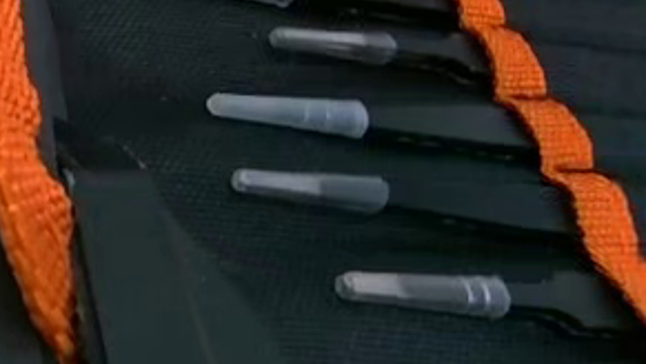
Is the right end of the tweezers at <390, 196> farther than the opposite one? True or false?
True.
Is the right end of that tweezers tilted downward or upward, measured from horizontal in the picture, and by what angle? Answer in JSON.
{"direction": "down", "degrees": 5}
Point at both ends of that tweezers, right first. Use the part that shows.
<577, 214> and <231, 181>
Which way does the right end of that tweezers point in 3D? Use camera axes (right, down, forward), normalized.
(0.87, 0.07, 0.48)
